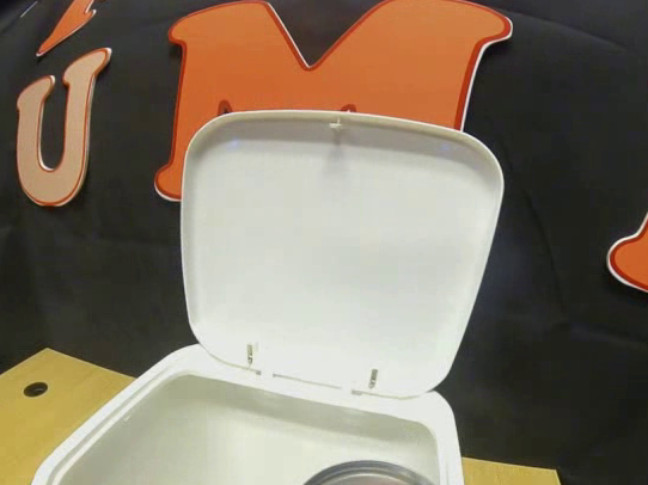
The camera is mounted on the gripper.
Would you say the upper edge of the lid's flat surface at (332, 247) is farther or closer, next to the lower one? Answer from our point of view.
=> closer
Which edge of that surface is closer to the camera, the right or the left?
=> the right edge
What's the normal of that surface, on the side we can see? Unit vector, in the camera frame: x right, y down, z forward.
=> (-0.27, 0.20, -0.94)
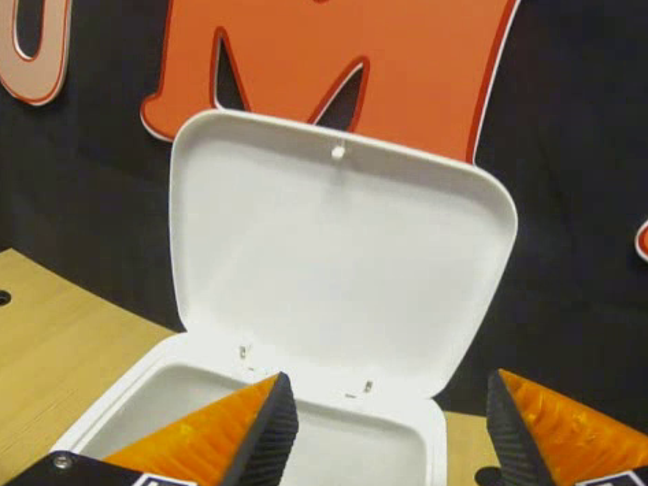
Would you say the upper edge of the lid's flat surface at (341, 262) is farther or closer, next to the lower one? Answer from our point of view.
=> closer
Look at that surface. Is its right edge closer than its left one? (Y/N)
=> Y
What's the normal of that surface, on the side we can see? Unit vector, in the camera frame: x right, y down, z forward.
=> (-0.30, 0.46, -0.84)
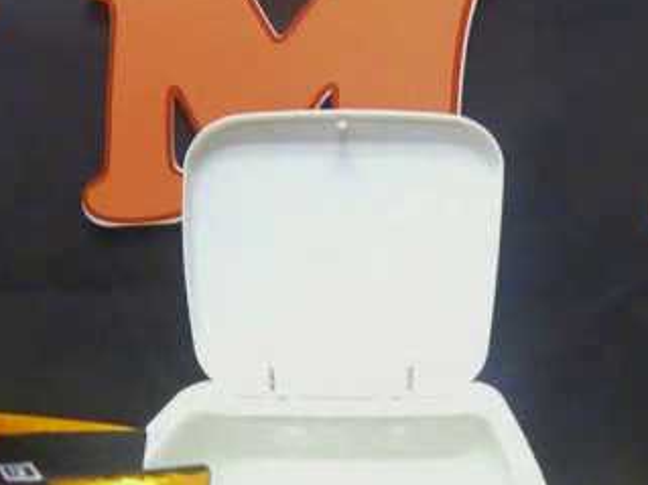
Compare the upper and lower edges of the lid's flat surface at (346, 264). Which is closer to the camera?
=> the upper edge
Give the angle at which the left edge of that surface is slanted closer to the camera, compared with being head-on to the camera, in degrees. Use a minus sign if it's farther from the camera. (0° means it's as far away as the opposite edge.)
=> -6
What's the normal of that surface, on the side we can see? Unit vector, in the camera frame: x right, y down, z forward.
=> (-0.13, 0.16, -0.98)
